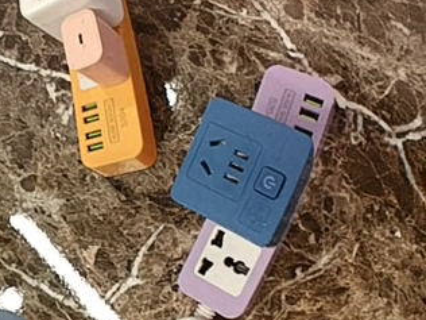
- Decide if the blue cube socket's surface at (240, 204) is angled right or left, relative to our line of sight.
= left
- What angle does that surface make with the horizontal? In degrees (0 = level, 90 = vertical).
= 2 degrees
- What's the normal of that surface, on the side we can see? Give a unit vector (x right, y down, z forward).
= (-0.21, -0.18, -0.96)
